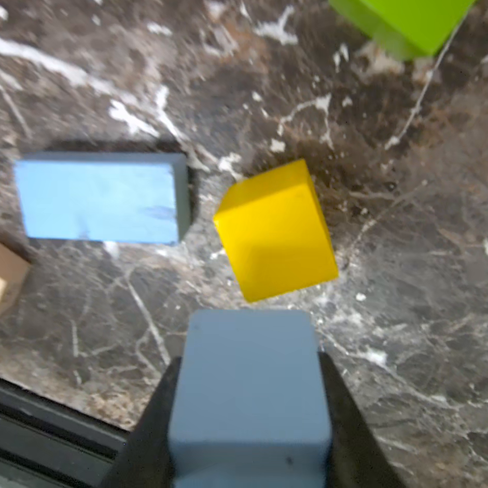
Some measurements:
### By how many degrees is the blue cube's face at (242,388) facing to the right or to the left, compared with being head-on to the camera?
1° left

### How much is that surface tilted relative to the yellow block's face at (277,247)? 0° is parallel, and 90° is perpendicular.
81°

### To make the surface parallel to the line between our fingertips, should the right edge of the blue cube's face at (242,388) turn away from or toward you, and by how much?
0°

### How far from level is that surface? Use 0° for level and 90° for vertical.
81°

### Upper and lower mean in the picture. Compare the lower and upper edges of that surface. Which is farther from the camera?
upper

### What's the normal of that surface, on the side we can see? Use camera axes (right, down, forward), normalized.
[0.00, -0.81, -0.58]

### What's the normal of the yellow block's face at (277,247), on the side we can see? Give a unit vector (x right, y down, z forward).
[-0.13, 0.44, -0.89]

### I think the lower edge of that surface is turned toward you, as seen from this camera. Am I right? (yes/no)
no

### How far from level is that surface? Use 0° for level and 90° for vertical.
1°

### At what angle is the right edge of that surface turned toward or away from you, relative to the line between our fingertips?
6° toward

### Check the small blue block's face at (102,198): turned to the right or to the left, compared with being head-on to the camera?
left

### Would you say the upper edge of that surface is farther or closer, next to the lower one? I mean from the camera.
closer

